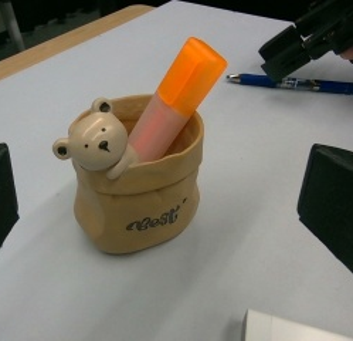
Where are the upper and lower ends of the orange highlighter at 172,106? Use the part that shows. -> 211,46 and 137,160
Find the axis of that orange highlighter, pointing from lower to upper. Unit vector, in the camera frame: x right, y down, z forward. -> (0.53, -0.70, -0.47)
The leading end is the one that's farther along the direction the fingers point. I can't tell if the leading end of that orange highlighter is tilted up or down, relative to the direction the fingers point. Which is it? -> down
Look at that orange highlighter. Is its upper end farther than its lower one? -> no
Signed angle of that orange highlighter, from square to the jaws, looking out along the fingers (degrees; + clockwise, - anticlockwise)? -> 29
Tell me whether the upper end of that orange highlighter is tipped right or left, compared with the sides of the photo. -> right
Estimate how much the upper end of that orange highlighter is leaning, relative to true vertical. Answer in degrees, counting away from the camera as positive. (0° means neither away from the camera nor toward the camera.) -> 11
